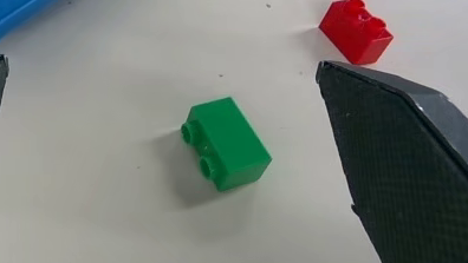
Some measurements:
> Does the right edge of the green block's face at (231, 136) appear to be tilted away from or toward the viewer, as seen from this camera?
away
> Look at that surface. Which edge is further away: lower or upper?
upper
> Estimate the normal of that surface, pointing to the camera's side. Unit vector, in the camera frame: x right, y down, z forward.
(0.26, -0.54, -0.80)
